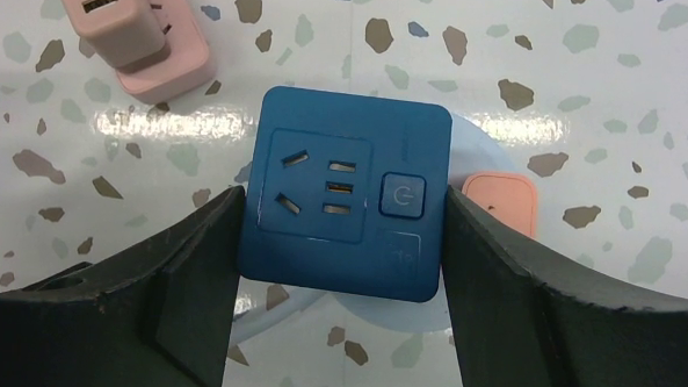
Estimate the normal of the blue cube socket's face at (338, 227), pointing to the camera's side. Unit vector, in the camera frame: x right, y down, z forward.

(-0.01, 0.01, -1.00)

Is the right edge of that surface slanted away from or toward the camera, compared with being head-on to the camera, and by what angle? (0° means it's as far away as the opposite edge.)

toward by 1 degree

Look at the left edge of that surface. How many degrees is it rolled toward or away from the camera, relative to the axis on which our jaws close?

0 degrees

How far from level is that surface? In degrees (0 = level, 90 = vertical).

1 degree

